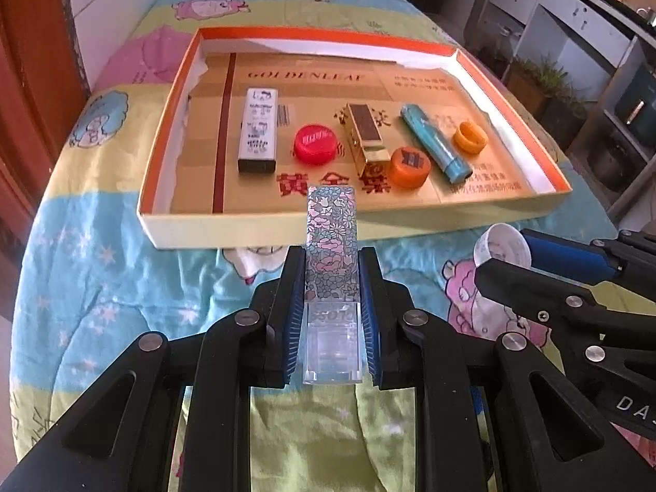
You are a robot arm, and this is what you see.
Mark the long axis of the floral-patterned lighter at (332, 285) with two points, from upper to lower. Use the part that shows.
(330, 185) and (333, 383)
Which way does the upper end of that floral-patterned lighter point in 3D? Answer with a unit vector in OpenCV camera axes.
[-0.01, -0.95, 0.31]
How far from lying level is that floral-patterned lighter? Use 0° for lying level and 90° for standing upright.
12°.
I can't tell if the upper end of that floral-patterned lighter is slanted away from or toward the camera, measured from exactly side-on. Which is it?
Away.
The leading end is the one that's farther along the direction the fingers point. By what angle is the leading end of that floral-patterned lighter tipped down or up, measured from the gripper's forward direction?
44° up.
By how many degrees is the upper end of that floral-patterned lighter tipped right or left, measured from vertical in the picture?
1° left.
